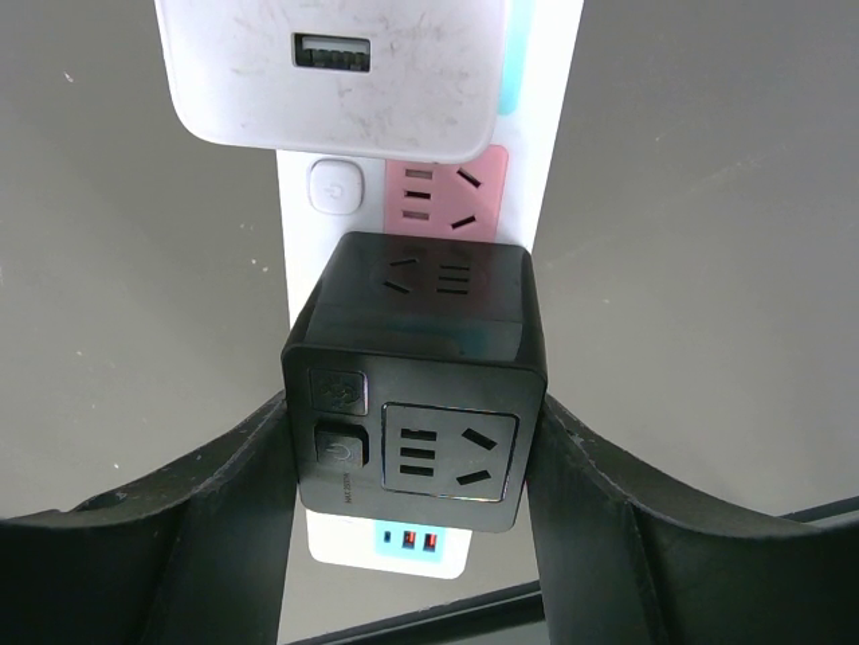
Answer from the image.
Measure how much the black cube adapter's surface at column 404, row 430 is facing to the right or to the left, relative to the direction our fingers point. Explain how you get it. Normal (right, down, forward): (-0.07, 0.54, -0.84)
Fingers: (0.00, -0.76, 0.65)
Result: left by 4 deg
